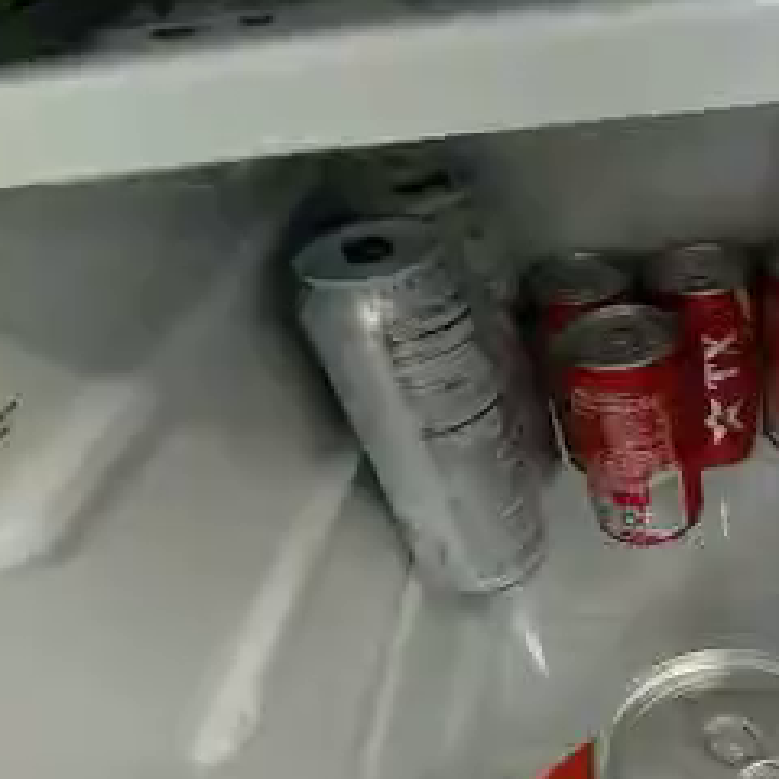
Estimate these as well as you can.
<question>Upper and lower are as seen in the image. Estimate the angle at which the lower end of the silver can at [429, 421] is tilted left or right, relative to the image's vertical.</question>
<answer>Right by 23 degrees</answer>
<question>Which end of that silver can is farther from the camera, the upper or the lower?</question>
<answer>The lower end</answer>
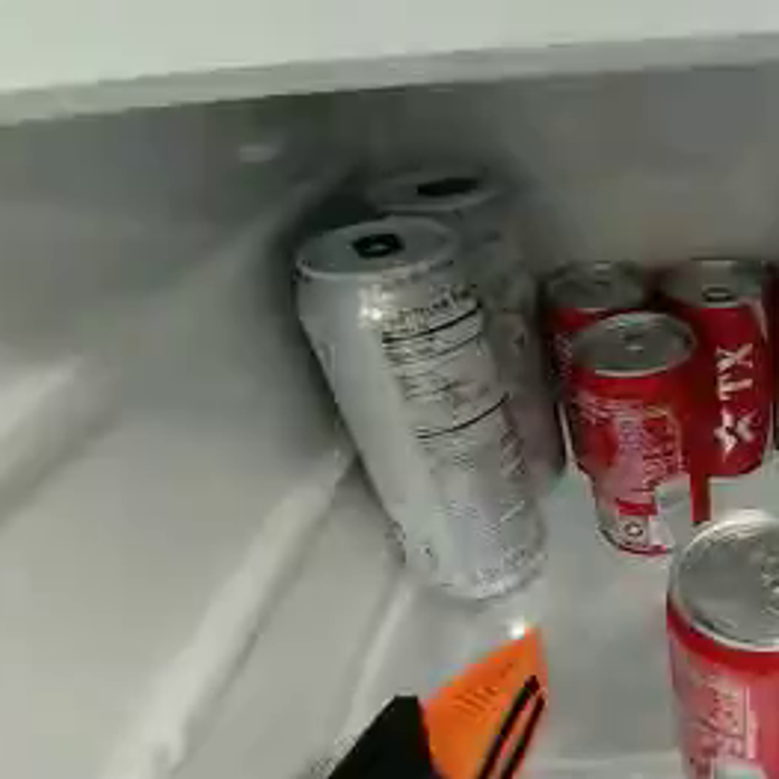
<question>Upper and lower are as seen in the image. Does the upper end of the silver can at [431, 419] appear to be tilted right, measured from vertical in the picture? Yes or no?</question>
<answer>No</answer>
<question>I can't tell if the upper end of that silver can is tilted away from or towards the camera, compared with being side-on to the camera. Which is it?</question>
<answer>Towards the camera</answer>
